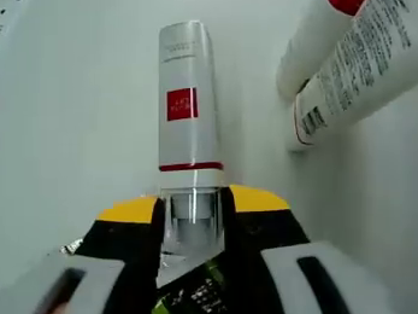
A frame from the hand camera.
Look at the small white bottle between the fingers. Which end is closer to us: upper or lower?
the lower end
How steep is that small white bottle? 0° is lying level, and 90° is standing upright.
3°
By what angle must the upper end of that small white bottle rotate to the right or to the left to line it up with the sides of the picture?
turn it to the right by 2°
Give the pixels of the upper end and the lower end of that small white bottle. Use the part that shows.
<184, 21> and <193, 253>
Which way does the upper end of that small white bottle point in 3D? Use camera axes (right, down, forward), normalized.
x=-0.06, y=-0.99, z=0.13
